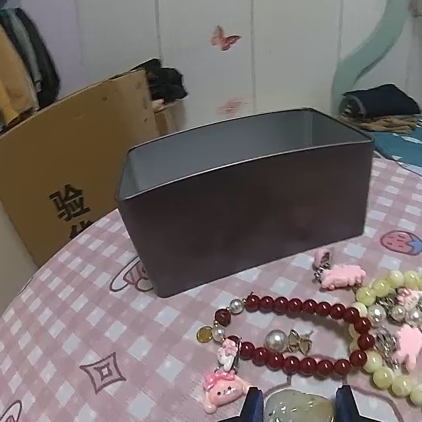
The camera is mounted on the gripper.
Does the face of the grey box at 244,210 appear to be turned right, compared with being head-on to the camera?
Yes
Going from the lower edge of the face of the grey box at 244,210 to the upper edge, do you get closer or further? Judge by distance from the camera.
Closer
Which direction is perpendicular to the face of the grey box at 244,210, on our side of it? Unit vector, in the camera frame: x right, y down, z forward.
[0.20, 0.46, -0.87]
